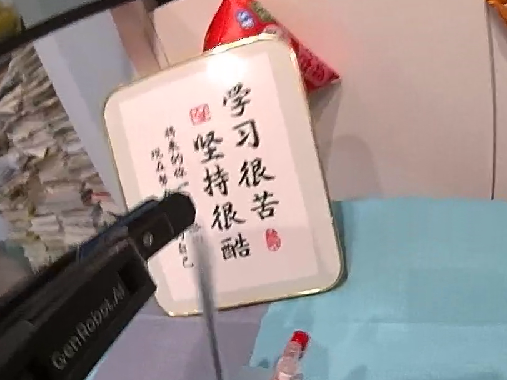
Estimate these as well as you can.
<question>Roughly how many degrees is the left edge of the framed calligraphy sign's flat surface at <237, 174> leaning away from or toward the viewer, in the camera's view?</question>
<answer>14° away</answer>
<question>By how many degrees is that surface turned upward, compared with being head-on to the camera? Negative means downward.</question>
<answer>-3</answer>
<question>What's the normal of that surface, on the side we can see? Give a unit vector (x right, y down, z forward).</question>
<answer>[-0.20, 0.09, -0.98]</answer>
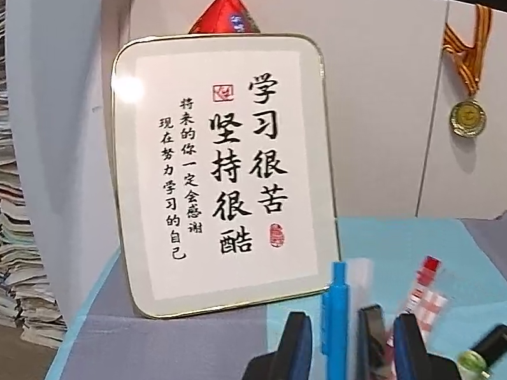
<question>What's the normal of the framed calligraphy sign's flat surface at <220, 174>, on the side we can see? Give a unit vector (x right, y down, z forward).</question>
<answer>[0.16, -0.04, -0.99]</answer>
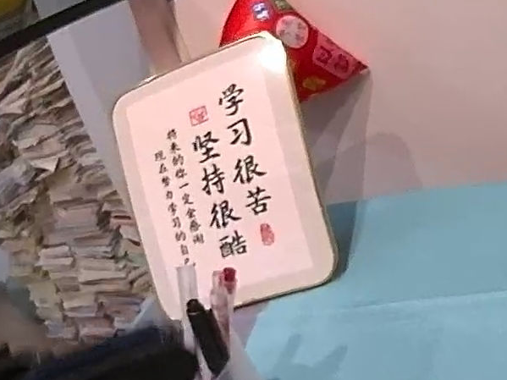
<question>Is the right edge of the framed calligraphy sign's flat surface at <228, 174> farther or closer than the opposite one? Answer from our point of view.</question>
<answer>closer</answer>
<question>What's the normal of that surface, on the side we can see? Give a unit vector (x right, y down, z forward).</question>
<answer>[-0.34, 0.03, -0.94]</answer>
